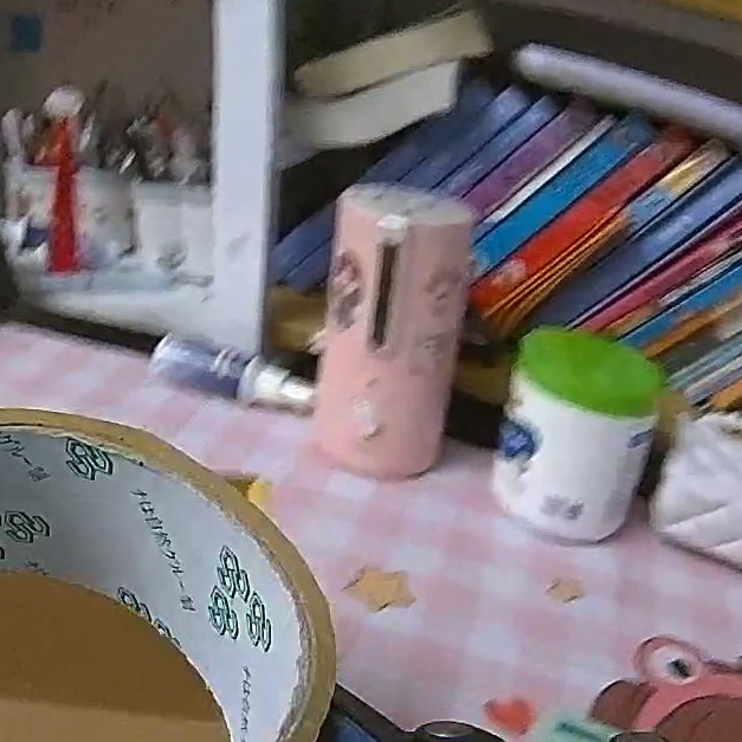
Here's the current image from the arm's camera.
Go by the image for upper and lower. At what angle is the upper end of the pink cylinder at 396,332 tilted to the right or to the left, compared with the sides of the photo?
right by 7 deg
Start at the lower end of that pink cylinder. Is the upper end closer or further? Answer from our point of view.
closer
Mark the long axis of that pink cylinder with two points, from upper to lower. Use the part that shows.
411,187 and 373,478
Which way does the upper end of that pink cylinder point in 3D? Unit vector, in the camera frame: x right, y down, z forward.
x=0.13, y=-0.92, z=-0.38
